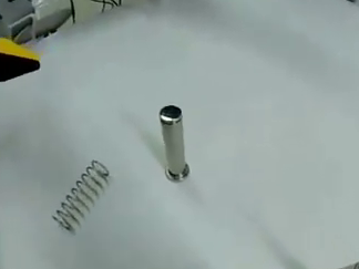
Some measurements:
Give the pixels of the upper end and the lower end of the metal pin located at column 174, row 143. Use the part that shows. column 169, row 105 and column 178, row 181
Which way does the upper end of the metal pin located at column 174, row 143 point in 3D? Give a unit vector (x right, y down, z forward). (-0.06, -0.65, -0.76)
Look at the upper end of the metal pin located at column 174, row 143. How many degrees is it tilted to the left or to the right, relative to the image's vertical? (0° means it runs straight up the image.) Left by 7°
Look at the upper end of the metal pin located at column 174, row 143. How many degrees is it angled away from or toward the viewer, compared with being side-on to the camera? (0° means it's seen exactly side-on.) Toward by 53°
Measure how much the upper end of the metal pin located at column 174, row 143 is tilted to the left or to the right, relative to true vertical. 0°
